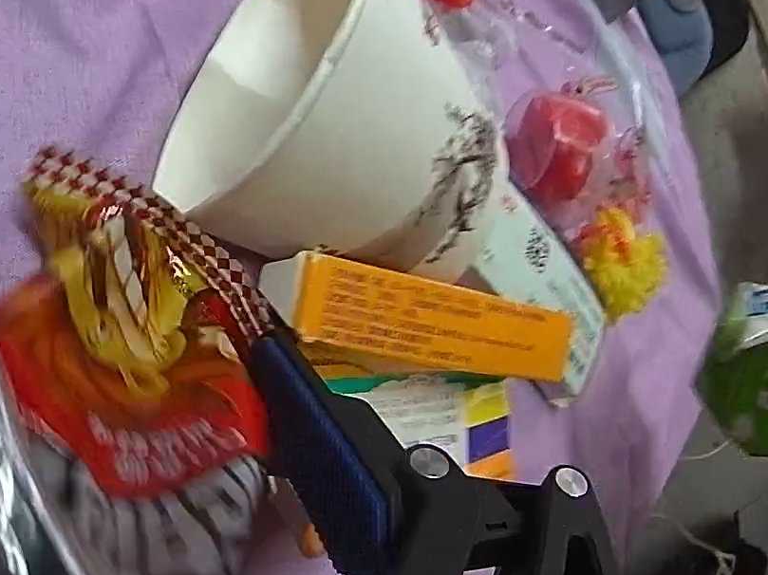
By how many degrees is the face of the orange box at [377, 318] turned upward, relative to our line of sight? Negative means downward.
-7
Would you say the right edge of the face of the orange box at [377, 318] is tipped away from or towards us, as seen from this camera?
away
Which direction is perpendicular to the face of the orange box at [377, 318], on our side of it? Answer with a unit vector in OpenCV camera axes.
(0.56, 0.04, -0.83)
